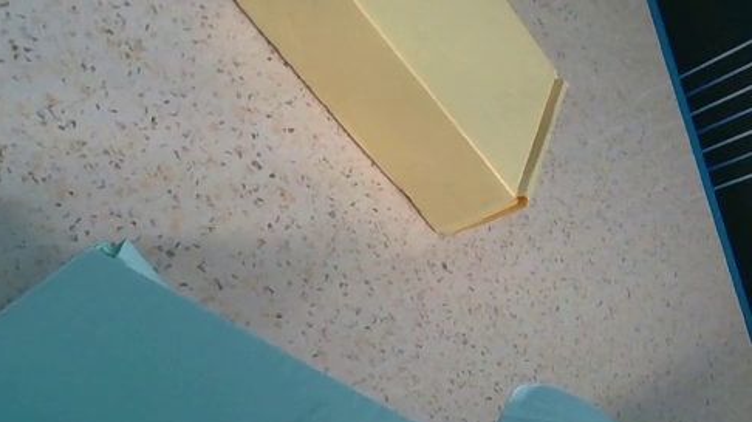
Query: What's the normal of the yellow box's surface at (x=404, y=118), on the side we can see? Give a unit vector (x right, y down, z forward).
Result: [-0.25, 0.59, -0.77]
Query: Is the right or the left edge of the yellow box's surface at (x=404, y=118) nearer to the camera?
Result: right
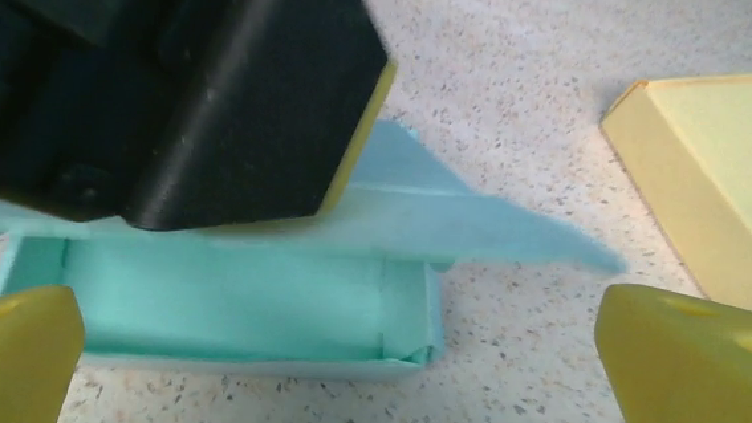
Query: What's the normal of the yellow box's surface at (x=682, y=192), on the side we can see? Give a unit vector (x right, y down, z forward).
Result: [-0.92, 0.07, -0.38]
